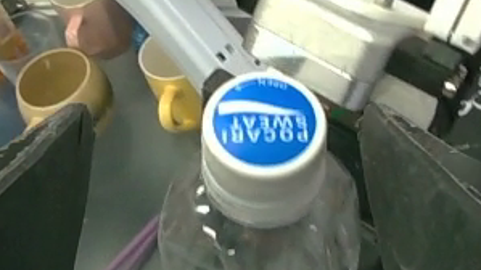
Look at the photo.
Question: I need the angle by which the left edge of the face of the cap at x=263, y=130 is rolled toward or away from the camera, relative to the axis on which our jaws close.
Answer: 0 degrees

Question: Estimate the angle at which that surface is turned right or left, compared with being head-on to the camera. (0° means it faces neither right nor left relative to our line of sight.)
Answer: right by 3 degrees

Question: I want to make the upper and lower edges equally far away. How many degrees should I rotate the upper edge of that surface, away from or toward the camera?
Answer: turn it toward the camera by 31 degrees

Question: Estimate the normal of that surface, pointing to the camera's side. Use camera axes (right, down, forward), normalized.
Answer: x=0.02, y=-0.51, z=-0.86

